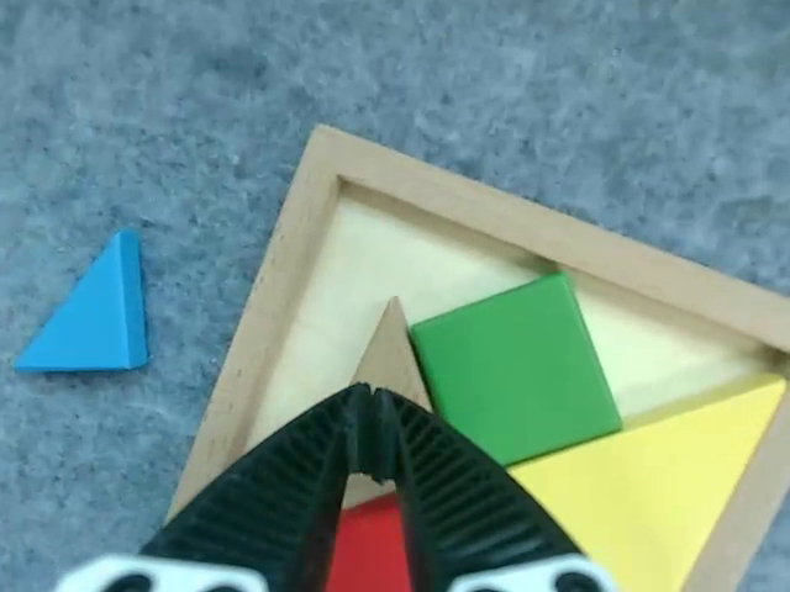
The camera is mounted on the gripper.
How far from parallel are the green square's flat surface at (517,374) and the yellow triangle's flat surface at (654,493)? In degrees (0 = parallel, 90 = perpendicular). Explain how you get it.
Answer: Normal (right, down, forward): (-0.20, 0.04, -0.98)
Other normal: (-0.15, 0.07, -0.99)
Result: 3 degrees
